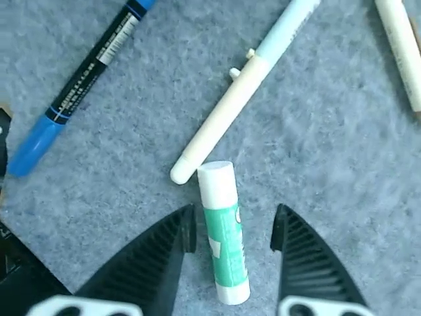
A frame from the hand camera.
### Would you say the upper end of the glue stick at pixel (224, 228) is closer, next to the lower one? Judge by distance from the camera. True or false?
True

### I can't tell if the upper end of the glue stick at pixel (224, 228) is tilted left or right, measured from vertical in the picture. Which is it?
Left

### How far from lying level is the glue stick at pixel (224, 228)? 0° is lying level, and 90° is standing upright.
0°

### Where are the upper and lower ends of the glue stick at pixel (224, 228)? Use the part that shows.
(214, 161) and (236, 304)

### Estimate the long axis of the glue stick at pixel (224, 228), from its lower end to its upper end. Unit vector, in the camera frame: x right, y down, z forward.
[-0.15, -0.97, -0.20]

